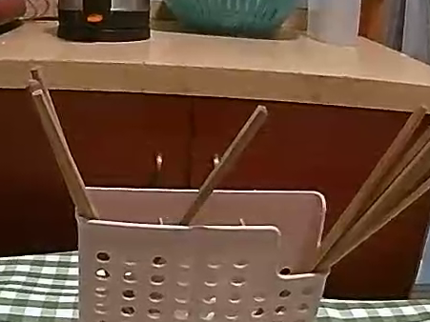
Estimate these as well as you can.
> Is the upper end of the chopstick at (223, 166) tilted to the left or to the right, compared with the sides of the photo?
right
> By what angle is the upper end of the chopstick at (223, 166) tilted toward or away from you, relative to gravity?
8° toward
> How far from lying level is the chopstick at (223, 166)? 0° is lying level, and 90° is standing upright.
61°
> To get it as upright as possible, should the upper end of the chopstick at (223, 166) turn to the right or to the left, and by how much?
turn it 28° left
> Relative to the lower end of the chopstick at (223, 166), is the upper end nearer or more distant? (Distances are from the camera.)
nearer
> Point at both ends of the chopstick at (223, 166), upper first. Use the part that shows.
(266, 107) and (180, 226)
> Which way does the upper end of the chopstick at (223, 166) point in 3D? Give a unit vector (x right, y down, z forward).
[0.53, -0.75, -0.39]
